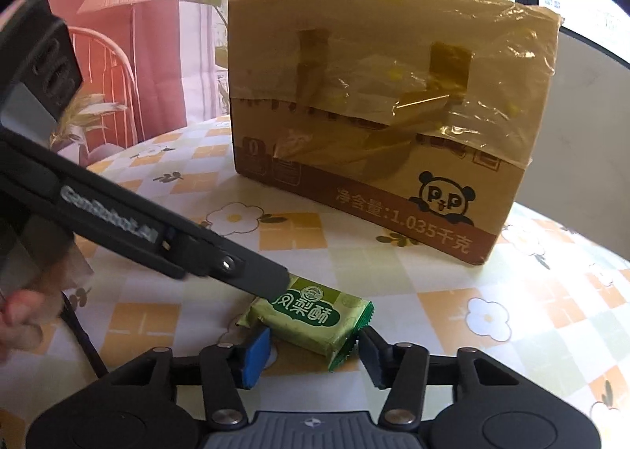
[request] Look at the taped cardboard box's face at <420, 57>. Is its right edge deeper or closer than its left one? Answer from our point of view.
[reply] Closer
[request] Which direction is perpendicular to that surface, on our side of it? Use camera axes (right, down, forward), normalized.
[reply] x=-0.56, y=0.46, z=-0.69
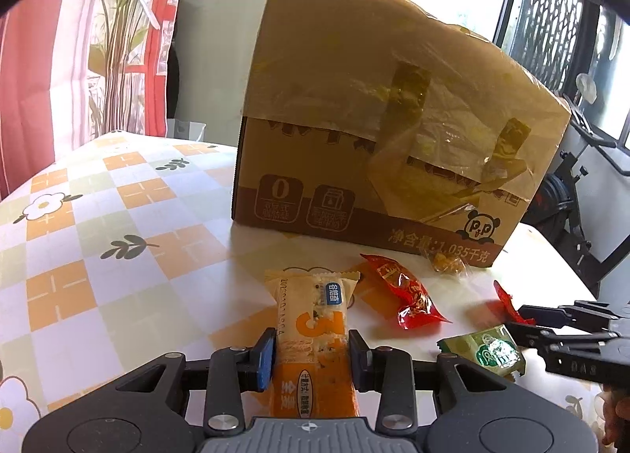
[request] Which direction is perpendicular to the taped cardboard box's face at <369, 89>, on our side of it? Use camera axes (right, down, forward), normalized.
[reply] x=0.04, y=0.54, z=-0.84
